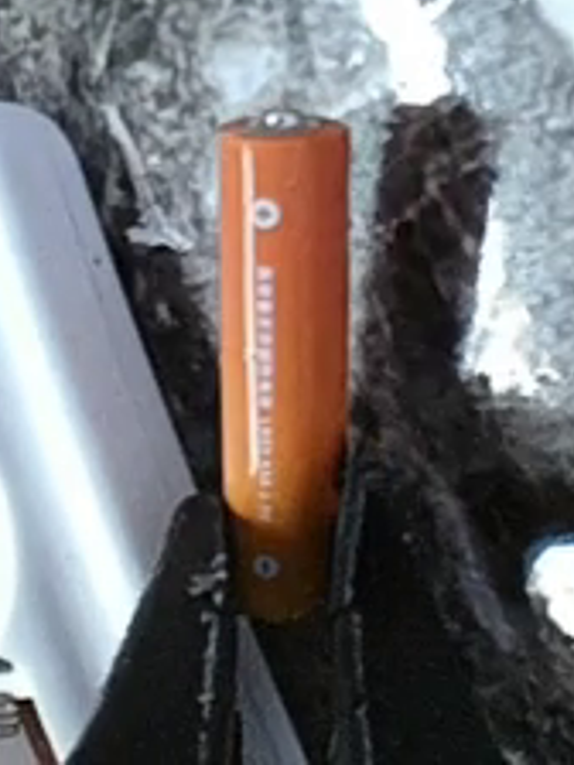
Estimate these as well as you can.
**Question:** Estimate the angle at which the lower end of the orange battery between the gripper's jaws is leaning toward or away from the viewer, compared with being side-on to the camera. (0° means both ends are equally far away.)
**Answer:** away from the viewer by 21°

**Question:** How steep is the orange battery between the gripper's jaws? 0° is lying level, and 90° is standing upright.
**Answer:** 4°

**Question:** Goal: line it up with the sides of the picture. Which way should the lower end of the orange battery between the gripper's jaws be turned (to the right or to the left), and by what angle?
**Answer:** turn it to the right by 1°

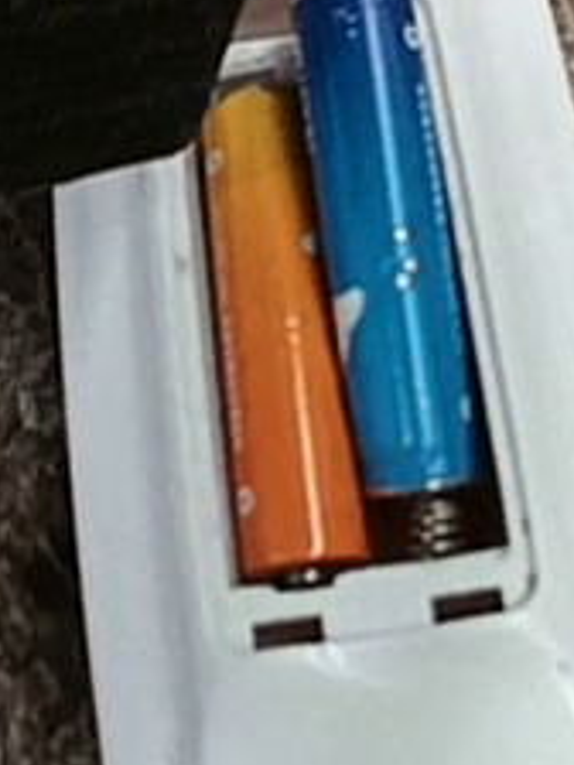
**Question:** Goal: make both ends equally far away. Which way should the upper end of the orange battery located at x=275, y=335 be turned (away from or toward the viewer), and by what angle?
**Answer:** turn it toward the viewer by 21°

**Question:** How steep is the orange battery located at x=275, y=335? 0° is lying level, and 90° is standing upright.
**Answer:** 3°

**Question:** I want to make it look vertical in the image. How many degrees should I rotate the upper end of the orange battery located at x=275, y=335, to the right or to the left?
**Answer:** turn it to the right by 7°

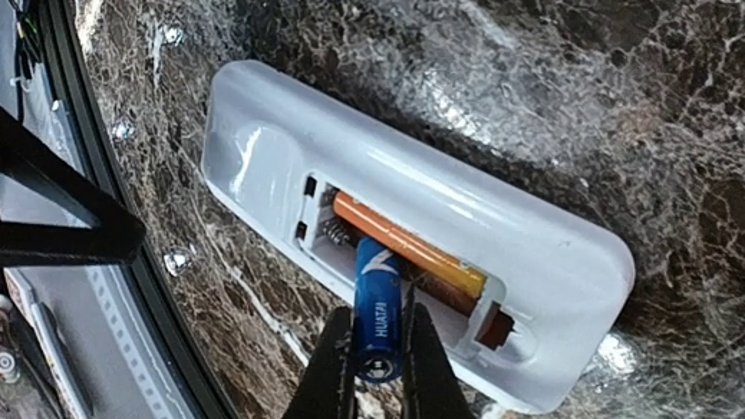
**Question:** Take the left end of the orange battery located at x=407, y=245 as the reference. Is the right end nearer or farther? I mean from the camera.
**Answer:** nearer

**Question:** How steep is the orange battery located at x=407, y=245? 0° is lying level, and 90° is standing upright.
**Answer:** 0°

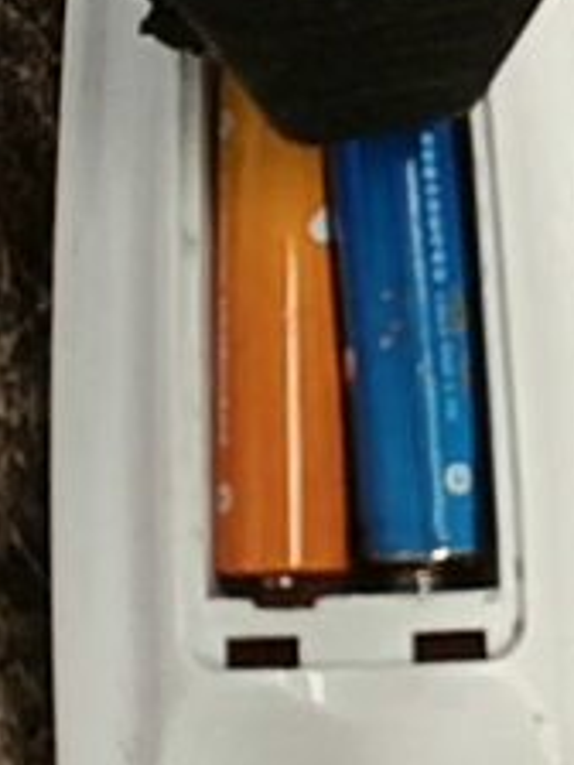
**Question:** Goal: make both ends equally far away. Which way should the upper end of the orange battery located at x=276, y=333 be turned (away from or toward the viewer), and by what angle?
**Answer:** turn it toward the viewer by 15°

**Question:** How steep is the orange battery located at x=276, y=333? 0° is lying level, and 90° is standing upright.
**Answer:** 0°

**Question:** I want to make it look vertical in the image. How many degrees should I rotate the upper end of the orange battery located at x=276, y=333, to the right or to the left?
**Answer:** turn it to the right by 3°

